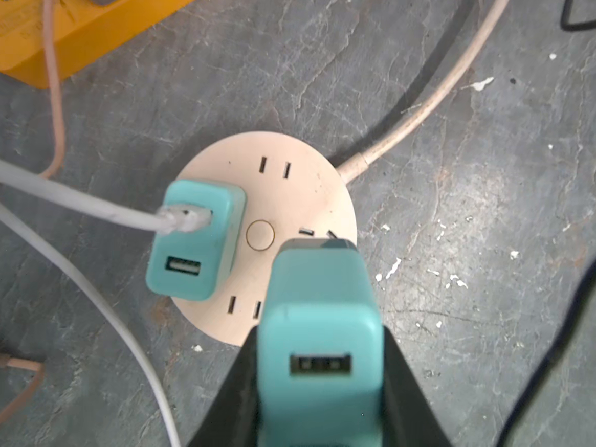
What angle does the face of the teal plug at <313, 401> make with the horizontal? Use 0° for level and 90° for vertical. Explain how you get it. Normal (right, down, forward): x=-0.04, y=0.26, z=-0.96
Up: x=0.03, y=0.10, z=-0.99
Result: 10°.
